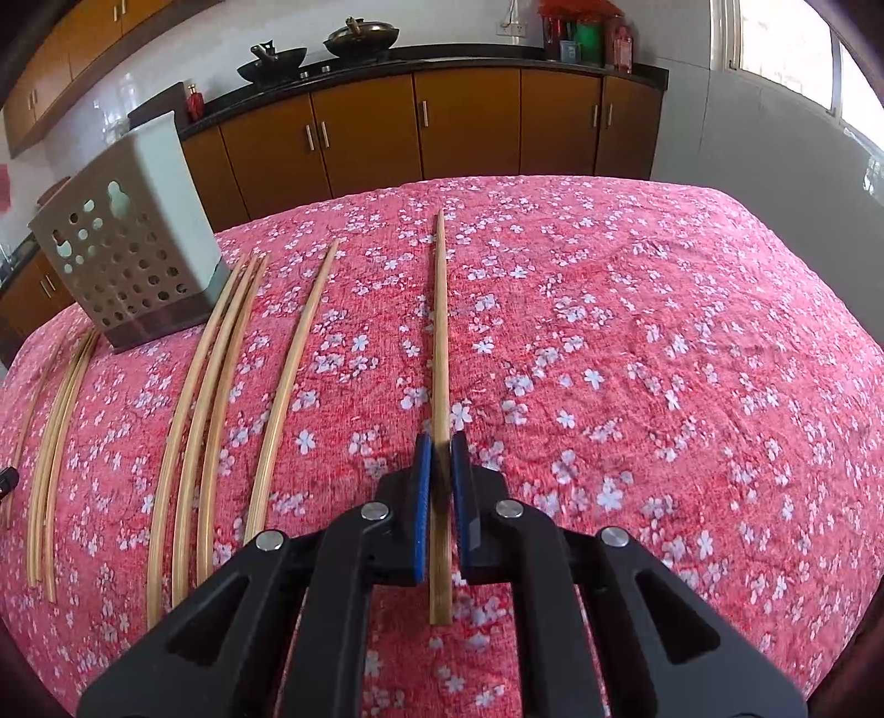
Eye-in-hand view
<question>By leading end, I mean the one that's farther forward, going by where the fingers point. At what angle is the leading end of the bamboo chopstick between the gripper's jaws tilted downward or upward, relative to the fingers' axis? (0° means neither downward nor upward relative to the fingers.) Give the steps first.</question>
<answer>Ends: upper (441, 210); lower (440, 625)
Axis, lower to upper (right, down, forward): [0.00, -0.76, 0.65]
Fingers: [0.00, -0.26, 0.97]
Result: 35° up</answer>
